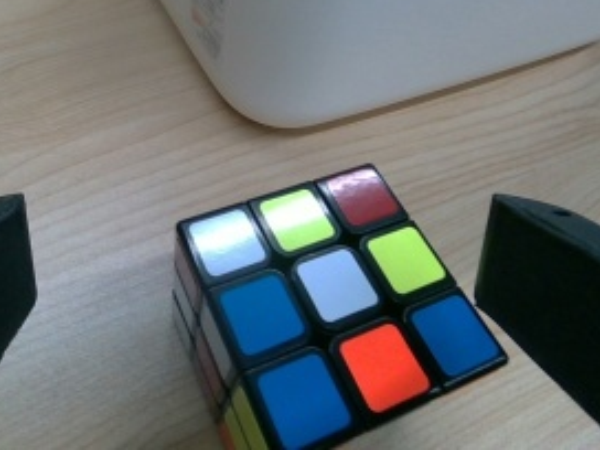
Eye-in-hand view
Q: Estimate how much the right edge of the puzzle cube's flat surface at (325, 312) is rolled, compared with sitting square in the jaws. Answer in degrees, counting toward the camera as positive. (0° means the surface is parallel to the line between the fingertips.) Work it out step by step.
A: Normal (right, down, forward): (0.24, -0.48, -0.84)
Line between the fingertips: (0.98, 0.00, 0.19)
Result: -5
